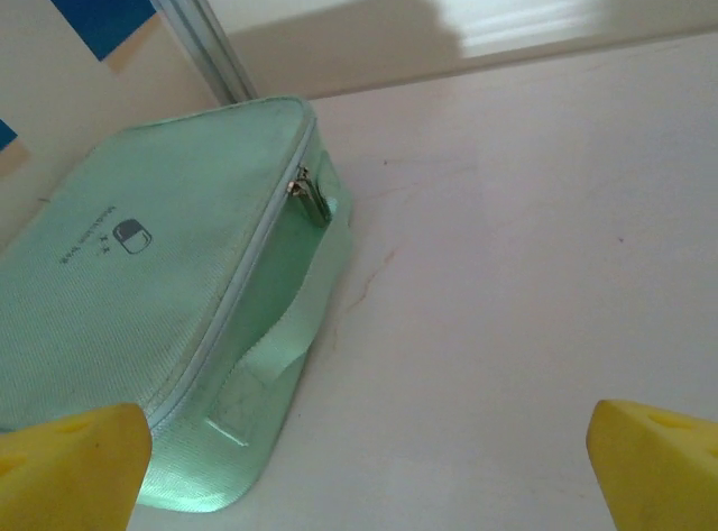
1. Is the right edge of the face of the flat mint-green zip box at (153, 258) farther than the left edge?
No.
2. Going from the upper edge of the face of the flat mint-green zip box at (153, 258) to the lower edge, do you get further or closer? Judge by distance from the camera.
Closer.
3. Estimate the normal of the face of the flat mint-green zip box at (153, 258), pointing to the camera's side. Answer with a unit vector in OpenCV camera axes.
(-0.32, -0.62, -0.72)
